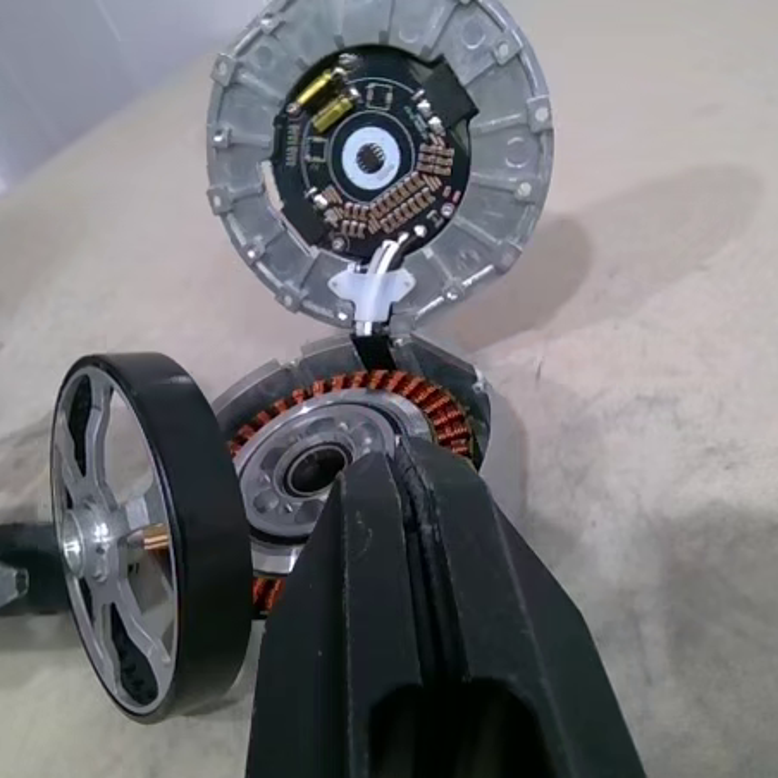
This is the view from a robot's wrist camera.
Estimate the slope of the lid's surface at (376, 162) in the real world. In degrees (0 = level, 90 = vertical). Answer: 67 deg.
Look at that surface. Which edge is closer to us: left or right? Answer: The right edge.
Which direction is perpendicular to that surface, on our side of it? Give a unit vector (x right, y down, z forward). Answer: (-0.25, 0.39, -0.88)
